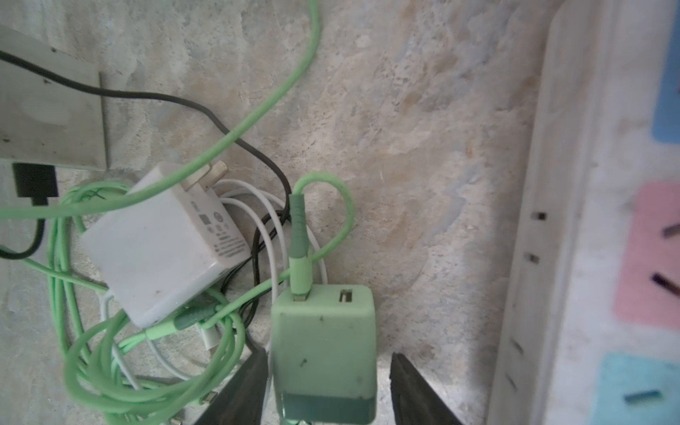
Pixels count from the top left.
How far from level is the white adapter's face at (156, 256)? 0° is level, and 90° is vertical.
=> 10°
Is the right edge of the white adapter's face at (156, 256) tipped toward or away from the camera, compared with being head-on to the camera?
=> toward the camera
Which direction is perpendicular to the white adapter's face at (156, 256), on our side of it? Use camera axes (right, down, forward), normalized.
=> (-0.07, -0.01, -1.00)
